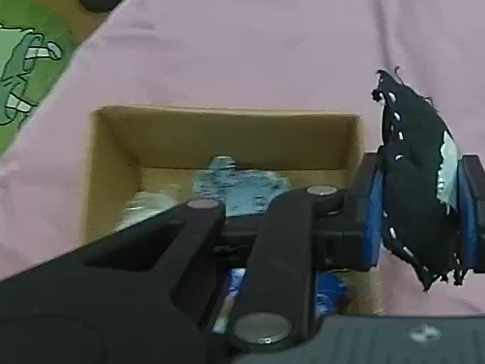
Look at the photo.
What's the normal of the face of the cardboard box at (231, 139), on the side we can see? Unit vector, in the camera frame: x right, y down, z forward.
(-0.05, 0.94, -0.33)

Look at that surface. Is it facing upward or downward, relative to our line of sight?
down

